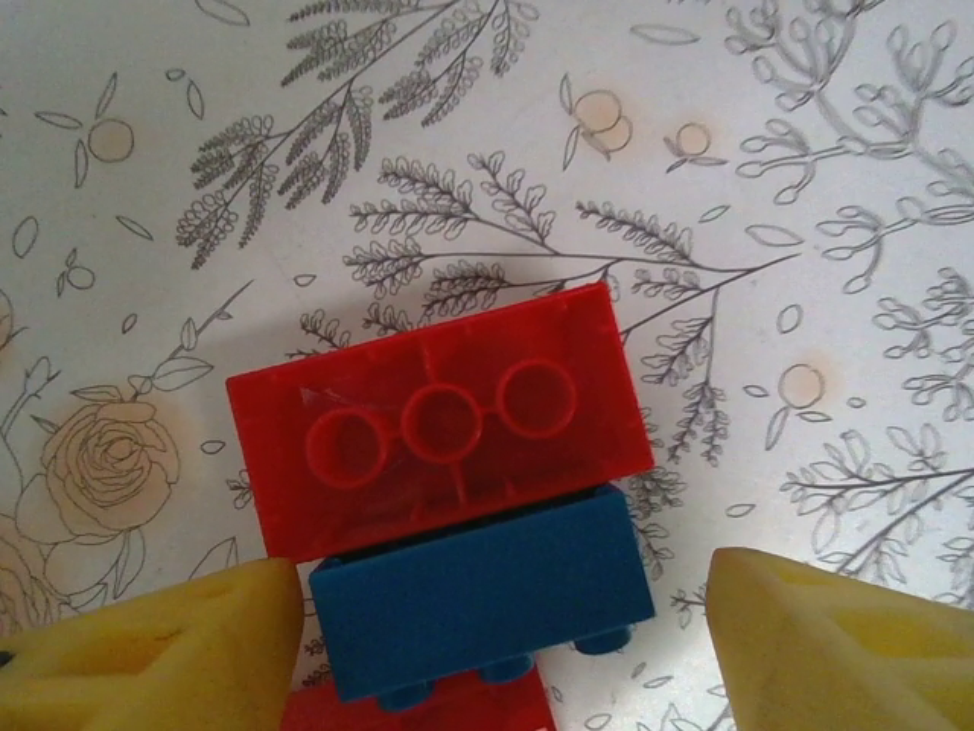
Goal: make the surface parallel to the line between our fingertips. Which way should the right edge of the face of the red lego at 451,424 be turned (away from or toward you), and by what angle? Turn it toward me by 2 degrees.
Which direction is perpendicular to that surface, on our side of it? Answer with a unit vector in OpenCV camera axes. [0.01, -0.03, -1.00]
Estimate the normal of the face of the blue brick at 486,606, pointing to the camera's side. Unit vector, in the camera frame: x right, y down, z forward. [0.01, -0.05, -1.00]
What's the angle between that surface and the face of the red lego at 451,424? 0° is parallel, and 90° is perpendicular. 1 degree.
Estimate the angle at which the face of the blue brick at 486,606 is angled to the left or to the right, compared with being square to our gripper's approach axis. Right by 2 degrees.
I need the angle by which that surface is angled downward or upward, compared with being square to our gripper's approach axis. Up by 29 degrees.
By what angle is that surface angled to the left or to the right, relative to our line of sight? Right by 1 degree.
